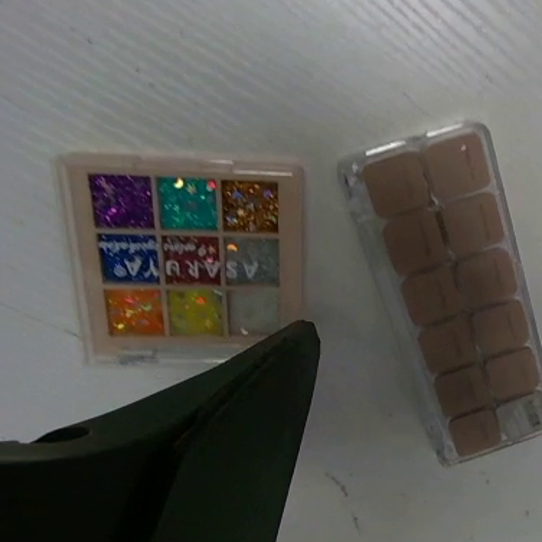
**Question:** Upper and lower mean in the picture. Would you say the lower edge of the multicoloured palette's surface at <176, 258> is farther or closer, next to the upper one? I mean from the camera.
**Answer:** Farther.

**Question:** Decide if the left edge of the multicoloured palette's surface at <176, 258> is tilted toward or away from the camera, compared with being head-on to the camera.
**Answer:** Away.

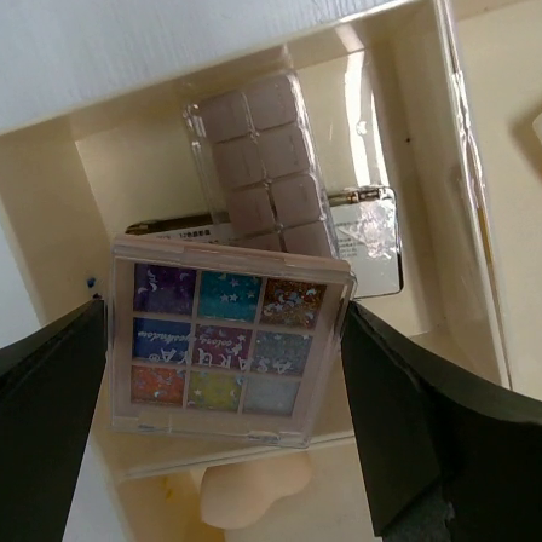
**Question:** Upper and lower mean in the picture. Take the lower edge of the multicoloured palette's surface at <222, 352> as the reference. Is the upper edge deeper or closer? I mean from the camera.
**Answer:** Closer.

